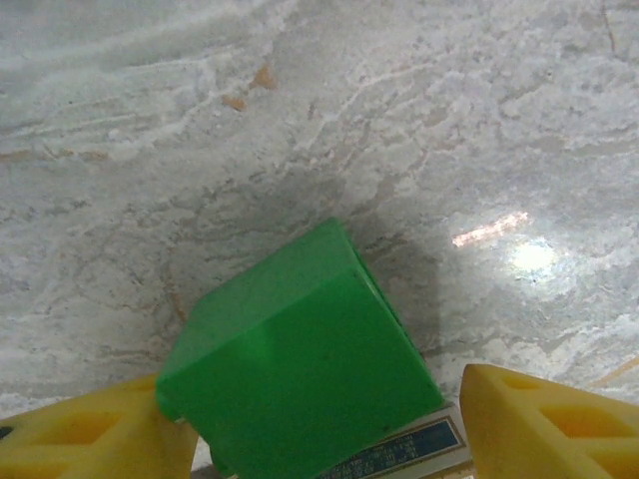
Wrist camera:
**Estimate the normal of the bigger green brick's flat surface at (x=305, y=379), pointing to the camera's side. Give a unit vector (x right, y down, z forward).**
[0.04, 0.27, -0.96]

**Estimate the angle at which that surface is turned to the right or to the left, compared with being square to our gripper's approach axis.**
4 deg right

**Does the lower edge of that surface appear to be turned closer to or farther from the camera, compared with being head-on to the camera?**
farther

